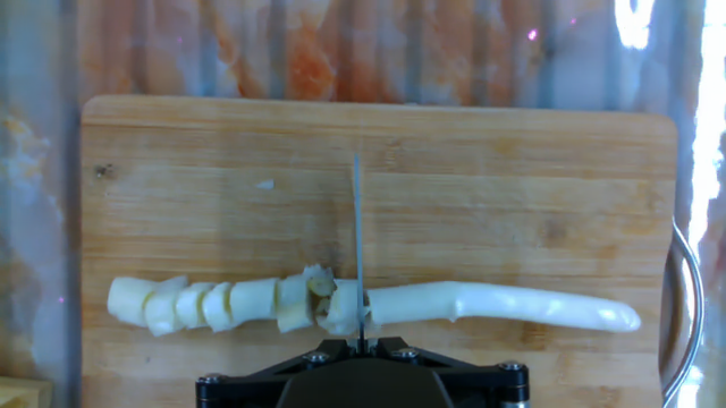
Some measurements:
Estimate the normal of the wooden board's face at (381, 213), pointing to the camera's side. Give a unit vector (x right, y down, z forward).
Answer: x=0.03, y=0.03, z=-1.00
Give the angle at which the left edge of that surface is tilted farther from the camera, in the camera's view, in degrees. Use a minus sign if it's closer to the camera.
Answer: -4
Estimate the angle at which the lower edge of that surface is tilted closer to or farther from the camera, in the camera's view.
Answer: 3 degrees farther from the camera
